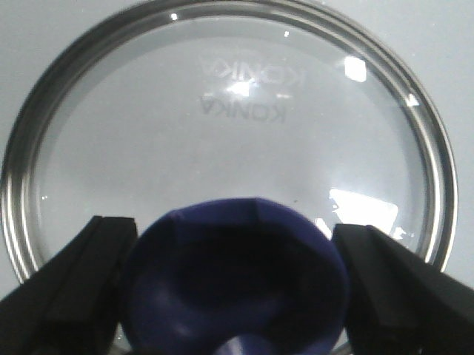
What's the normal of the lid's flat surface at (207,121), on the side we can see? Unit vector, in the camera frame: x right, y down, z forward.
x=0.02, y=0.27, z=-0.96
